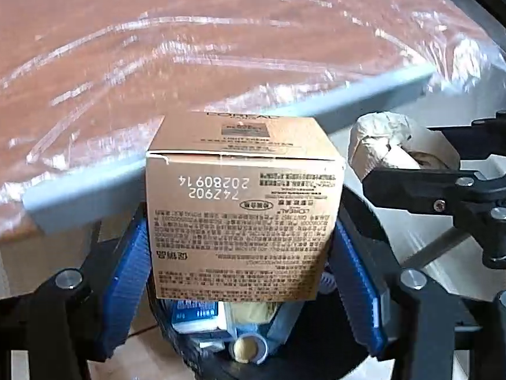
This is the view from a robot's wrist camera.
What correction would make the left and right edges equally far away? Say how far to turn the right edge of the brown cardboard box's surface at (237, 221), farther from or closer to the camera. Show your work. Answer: Normal (right, down, forward): x=0.04, y=0.45, z=-0.89
Result: 0 degrees.
